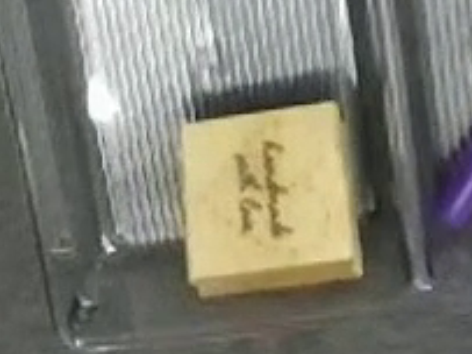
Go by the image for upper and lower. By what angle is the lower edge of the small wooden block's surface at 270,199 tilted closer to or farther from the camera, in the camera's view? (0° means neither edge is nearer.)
16° closer to the camera
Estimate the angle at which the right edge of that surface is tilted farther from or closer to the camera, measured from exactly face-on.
10° closer to the camera
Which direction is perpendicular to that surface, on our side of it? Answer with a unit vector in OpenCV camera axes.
x=-0.19, y=-0.28, z=-0.94
